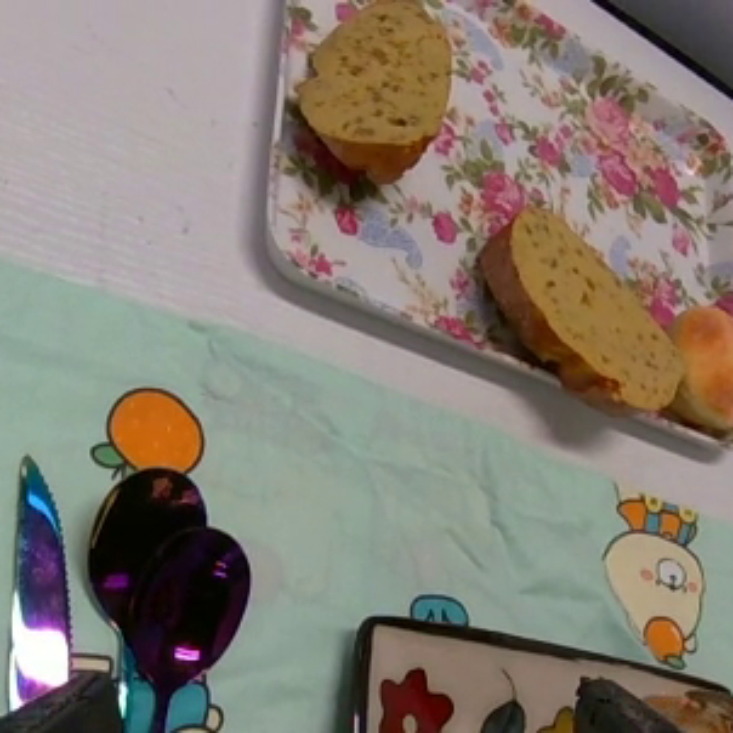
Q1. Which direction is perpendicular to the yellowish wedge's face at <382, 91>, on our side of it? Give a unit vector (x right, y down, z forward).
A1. (-0.01, -0.69, -0.72)

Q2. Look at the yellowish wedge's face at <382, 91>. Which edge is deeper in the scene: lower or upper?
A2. upper

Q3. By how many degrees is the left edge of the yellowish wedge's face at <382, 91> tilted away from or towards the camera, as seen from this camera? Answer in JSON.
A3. {"direction": "none", "degrees": 0}

